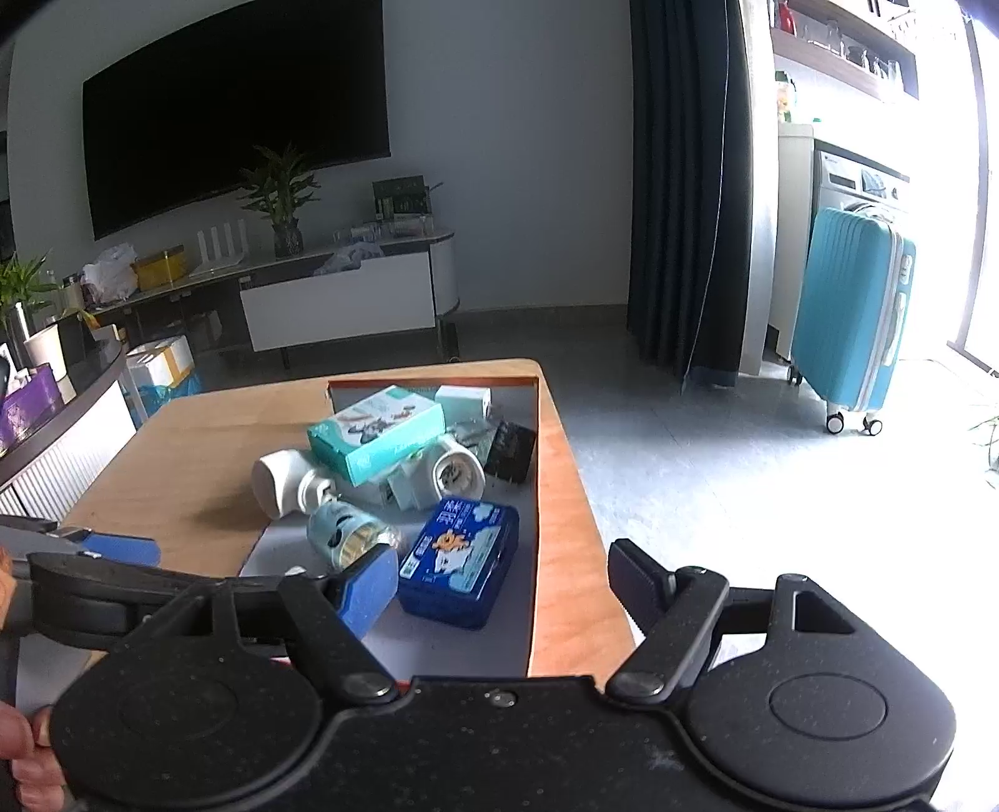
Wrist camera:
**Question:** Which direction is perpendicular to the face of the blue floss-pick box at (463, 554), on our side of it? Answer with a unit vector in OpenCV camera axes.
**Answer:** x=-0.05, y=-0.87, z=-0.50

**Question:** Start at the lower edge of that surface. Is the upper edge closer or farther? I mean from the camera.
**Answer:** Farther.

